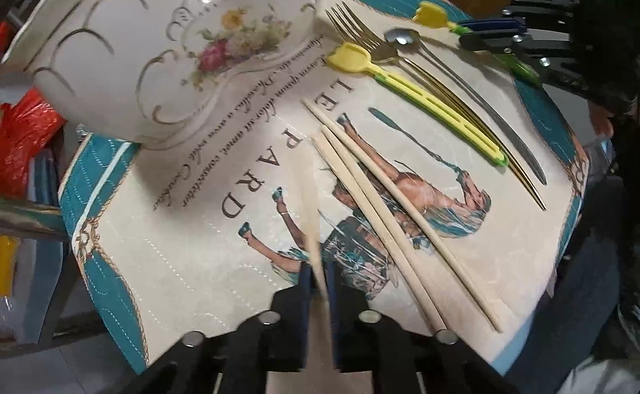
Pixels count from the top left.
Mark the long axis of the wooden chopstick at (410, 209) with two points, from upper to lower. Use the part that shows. (302, 98) and (502, 331)
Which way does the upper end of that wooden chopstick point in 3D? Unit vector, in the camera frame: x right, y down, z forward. x=-0.66, y=-0.73, z=0.16
